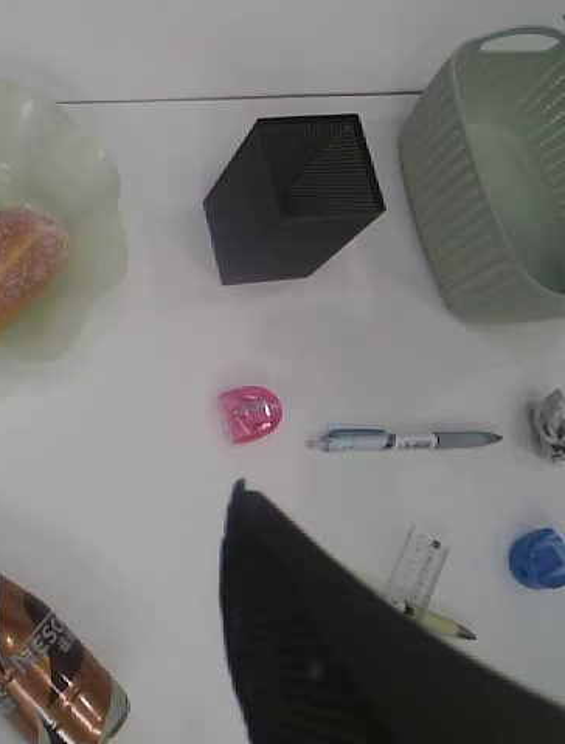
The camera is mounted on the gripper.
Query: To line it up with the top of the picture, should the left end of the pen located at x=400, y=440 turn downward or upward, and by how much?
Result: 0°
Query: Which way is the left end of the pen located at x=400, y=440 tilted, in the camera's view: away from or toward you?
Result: toward me
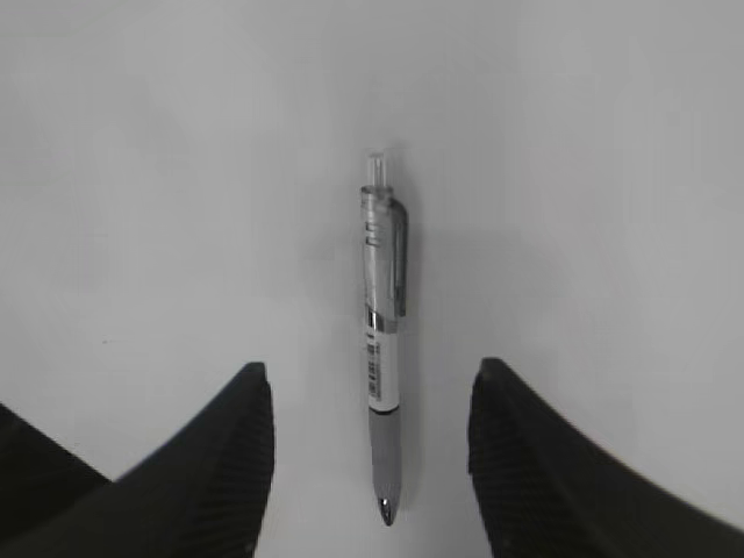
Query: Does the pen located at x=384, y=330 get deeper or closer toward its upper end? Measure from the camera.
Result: closer
